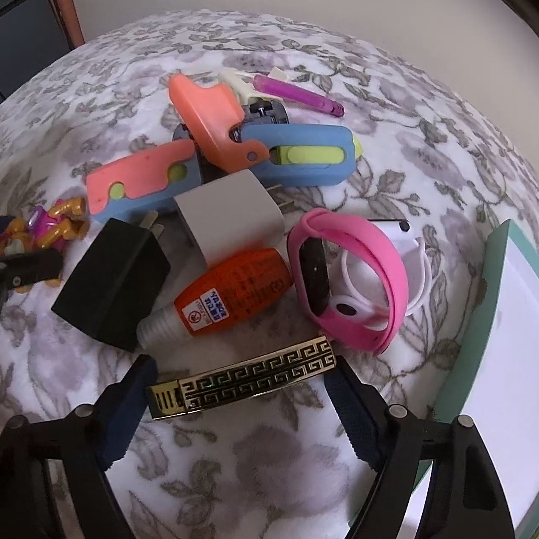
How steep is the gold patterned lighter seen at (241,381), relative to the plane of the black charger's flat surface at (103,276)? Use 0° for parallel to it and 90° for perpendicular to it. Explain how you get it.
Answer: Ends: left (148,404); right (332,350)
Axis, right to left (right, down, forward): x=-0.94, y=0.26, z=-0.22
Other normal: x=0.15, y=-0.45, z=-0.88
Result: 3 degrees
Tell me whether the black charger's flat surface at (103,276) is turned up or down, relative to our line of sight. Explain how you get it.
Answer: Normal (right, down, forward): x=0.15, y=-0.45, z=-0.88
Result: Up
